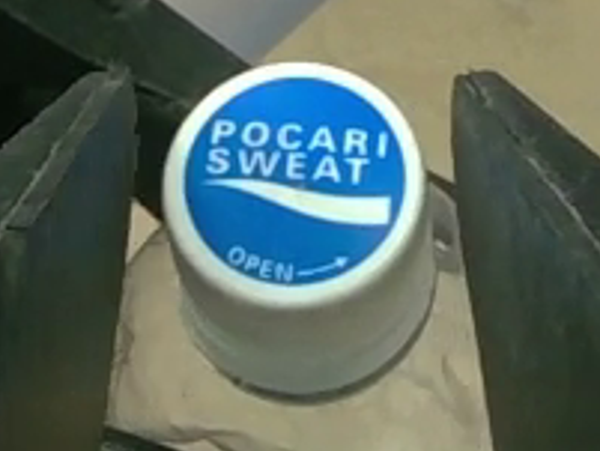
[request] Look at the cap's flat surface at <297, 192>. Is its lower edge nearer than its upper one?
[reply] Yes.
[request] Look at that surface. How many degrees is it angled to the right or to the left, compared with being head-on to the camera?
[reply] 7 deg left.
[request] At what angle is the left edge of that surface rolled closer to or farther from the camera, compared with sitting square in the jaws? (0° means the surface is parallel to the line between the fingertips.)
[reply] 6 deg farther.
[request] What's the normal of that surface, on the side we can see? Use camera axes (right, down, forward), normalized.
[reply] (-0.11, -0.32, -0.94)
